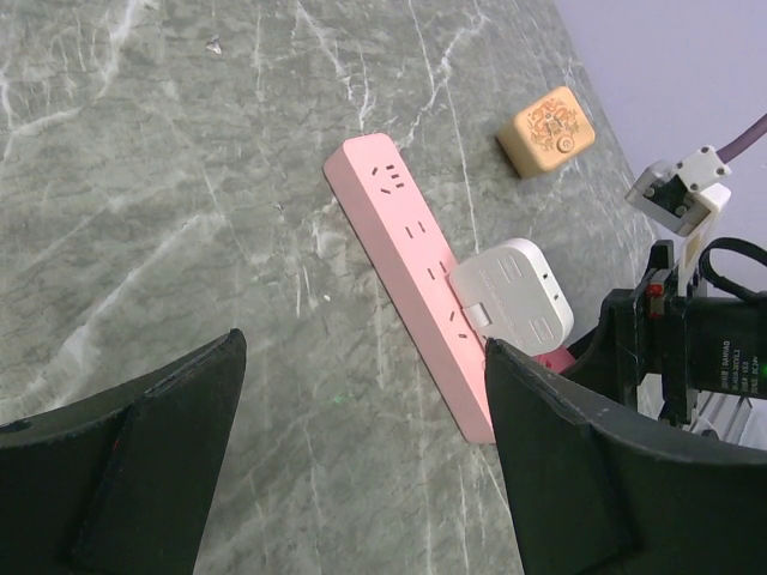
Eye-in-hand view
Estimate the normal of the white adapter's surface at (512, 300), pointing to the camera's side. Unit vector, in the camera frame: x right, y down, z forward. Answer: (-0.63, 0.33, -0.71)
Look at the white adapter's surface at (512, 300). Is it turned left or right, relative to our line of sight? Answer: left
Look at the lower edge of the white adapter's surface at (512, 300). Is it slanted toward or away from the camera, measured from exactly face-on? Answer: away from the camera
